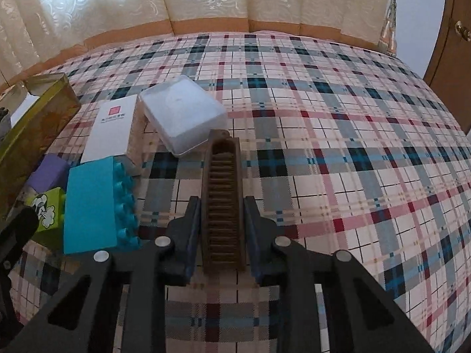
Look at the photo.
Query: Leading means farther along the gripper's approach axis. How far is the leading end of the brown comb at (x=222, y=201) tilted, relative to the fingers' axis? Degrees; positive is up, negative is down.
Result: 36
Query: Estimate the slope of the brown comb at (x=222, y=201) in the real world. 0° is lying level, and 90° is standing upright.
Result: 1°.
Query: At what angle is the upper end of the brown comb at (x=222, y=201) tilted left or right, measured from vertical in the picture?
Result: Right by 1°.
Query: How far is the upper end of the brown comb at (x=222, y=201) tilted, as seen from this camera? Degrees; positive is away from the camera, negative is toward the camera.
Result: 28
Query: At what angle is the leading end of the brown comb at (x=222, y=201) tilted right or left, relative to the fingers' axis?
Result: Right by 2°.
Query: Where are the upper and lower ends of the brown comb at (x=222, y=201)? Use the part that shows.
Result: (x=223, y=130) and (x=221, y=272)
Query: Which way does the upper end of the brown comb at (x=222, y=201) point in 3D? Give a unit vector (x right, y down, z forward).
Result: x=-0.02, y=-0.86, z=0.52
